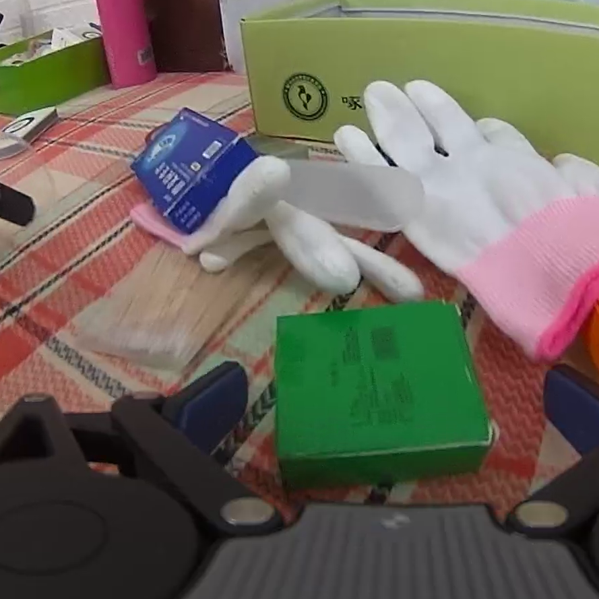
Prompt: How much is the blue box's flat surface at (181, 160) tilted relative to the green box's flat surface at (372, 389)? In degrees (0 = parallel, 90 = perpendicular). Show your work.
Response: Normal (right, down, forward): x=-0.57, y=-0.49, z=-0.66
Other normal: x=-0.11, y=-0.75, z=-0.65
Result: 31 degrees.

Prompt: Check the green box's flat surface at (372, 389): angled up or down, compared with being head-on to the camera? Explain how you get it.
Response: Normal (right, down, forward): x=-0.11, y=-0.75, z=-0.65
Result: Up.

